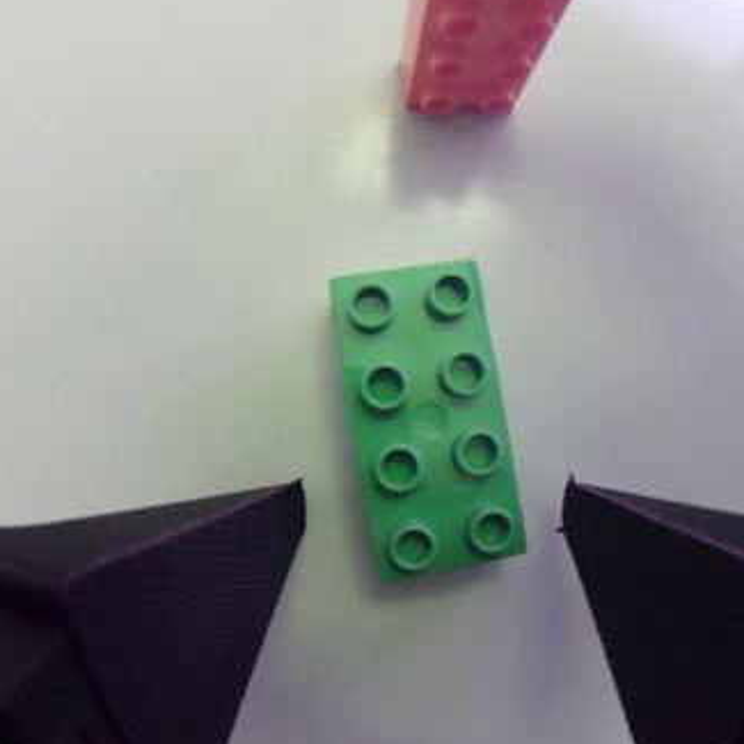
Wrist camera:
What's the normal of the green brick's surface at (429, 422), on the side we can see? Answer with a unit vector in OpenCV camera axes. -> x=0.02, y=-0.09, z=-1.00
